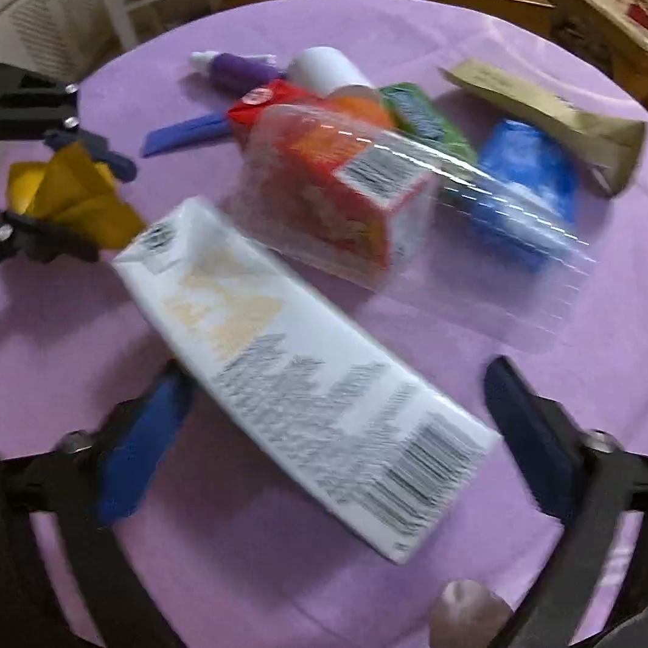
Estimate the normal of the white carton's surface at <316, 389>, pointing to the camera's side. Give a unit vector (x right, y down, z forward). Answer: (-0.06, -0.35, -0.94)
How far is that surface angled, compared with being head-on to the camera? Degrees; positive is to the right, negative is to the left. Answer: -5
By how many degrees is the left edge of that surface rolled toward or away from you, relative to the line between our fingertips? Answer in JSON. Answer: {"direction": "away", "degrees": 2}
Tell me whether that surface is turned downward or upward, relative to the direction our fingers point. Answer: Up
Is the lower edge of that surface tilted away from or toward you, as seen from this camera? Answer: Toward
